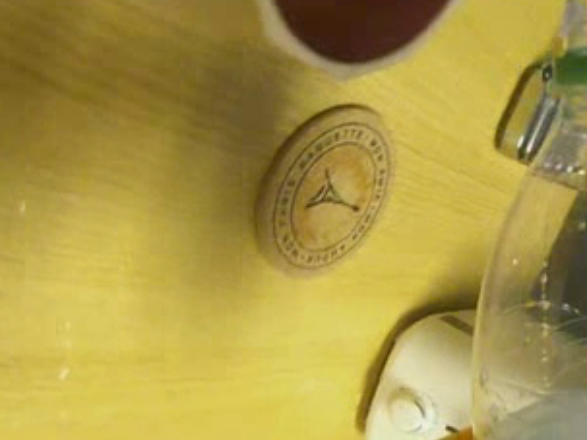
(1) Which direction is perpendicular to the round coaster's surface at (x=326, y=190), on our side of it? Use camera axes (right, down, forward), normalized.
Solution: (0.66, 0.25, -0.71)
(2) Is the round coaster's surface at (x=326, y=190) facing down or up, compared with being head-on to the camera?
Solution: down
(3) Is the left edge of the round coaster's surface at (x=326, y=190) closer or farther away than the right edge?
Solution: closer
